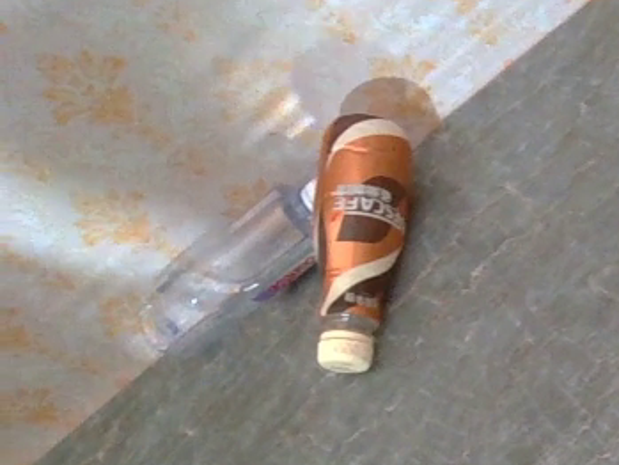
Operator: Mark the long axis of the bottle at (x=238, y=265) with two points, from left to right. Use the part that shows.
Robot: (x=146, y=344) and (x=324, y=193)
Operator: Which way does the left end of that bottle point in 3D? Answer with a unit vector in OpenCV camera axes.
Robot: [-0.68, 0.59, 0.43]
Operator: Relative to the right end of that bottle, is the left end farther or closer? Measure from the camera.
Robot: Farther
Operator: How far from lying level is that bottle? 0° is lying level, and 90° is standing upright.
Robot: 1 degree
